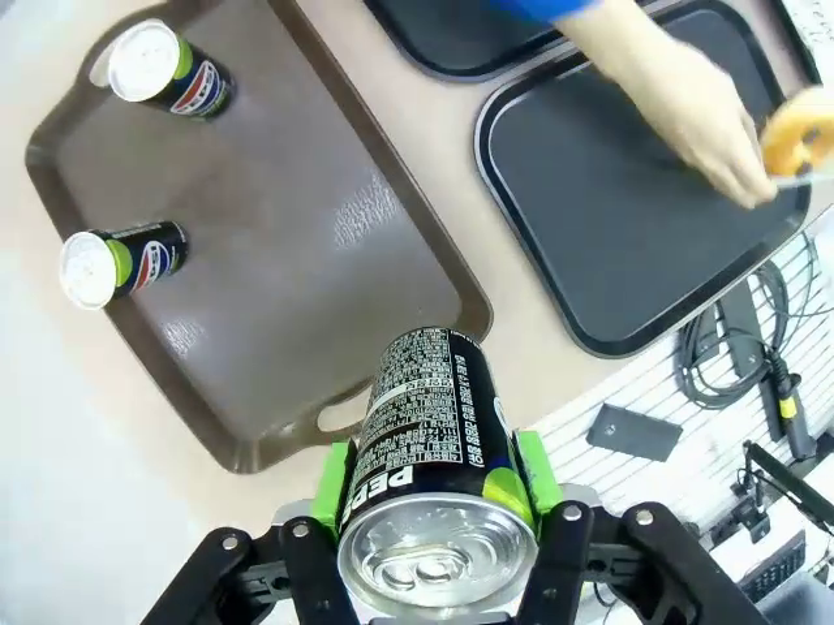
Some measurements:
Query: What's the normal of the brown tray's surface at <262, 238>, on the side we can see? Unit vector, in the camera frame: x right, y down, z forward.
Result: [0.06, 0.26, -0.96]
